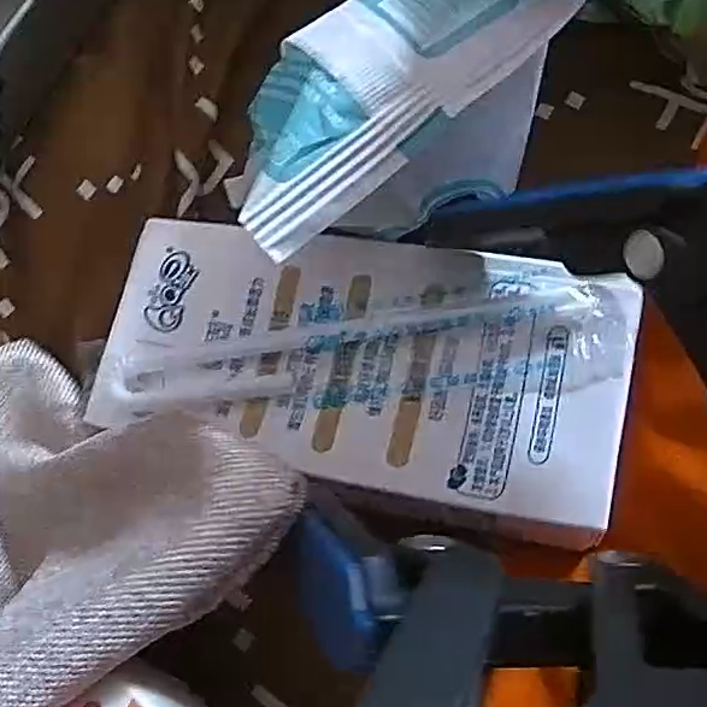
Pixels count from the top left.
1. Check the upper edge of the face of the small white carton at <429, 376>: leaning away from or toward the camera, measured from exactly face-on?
away from the camera
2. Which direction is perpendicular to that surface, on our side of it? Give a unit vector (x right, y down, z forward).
x=-0.19, y=-0.31, z=-0.93
